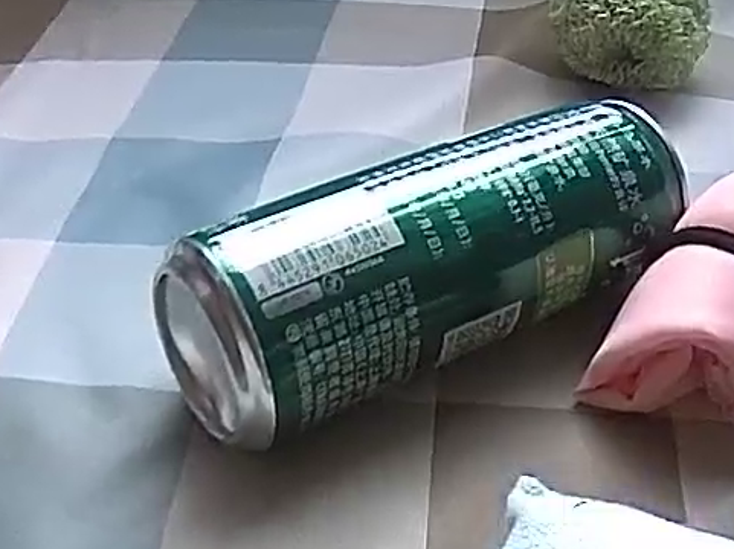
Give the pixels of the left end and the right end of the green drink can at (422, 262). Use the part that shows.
(175, 384) and (676, 152)
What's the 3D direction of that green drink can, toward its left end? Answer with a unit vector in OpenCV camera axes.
x=-0.82, y=0.38, z=-0.44
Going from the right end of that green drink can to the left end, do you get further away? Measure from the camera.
no
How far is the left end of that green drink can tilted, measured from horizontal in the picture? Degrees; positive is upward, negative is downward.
-25
